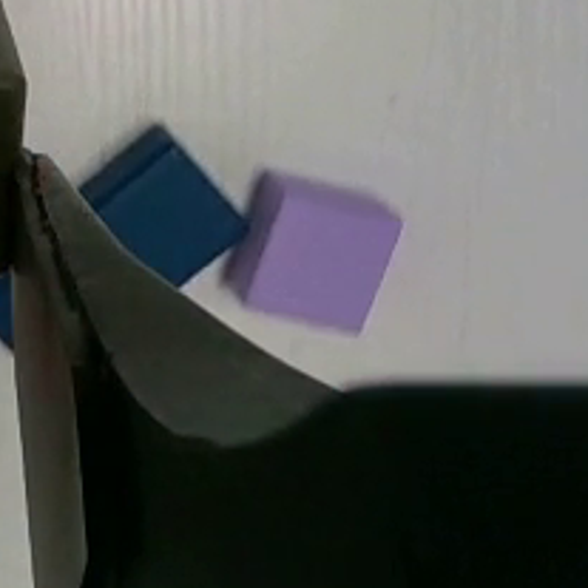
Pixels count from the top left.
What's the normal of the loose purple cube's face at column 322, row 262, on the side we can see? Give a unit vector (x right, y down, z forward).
[0.31, 0.41, -0.86]
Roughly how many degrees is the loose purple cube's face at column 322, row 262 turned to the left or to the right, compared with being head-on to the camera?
21 deg to the right
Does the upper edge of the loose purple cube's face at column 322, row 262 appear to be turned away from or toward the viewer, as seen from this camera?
toward the viewer
